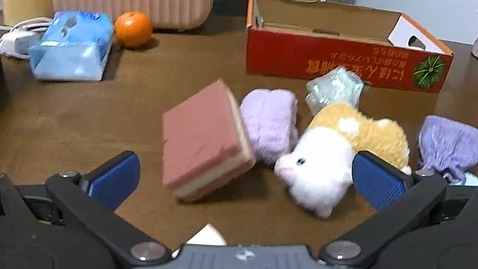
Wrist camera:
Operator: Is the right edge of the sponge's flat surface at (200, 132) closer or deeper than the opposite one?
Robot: Closer.
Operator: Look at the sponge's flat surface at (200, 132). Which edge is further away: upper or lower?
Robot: Upper.
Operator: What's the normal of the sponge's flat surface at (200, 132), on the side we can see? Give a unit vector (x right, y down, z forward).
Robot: [-0.51, -0.60, -0.62]
